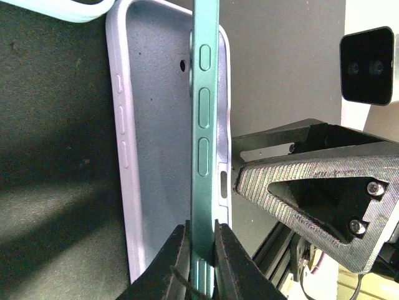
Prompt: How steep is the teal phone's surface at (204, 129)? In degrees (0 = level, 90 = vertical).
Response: 49 degrees.

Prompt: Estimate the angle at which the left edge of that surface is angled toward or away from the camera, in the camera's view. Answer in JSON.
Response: {"direction": "toward", "degrees": 4}

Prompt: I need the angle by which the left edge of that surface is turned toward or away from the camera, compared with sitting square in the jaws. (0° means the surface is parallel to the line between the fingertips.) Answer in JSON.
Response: {"direction": "toward", "degrees": 4}

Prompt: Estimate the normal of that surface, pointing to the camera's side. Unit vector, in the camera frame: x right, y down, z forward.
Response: (0.05, 0.07, -1.00)

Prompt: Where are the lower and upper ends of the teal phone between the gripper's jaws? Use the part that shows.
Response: (202, 296) and (205, 0)

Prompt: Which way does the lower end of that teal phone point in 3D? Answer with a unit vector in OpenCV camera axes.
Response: (-0.01, 1.00, 0.07)

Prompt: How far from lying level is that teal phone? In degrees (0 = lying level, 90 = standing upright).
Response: 3 degrees.

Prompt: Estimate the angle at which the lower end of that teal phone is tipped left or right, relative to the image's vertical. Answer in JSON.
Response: {"direction": "left", "degrees": 1}

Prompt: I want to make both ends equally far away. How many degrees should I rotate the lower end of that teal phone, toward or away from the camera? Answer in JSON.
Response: {"turn": "toward", "degrees": 5}

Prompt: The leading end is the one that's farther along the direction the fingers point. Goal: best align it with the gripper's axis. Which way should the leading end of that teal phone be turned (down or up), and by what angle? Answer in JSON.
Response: {"turn": "down", "degrees": 69}

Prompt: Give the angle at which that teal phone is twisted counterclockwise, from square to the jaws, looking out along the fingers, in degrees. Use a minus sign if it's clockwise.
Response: 0

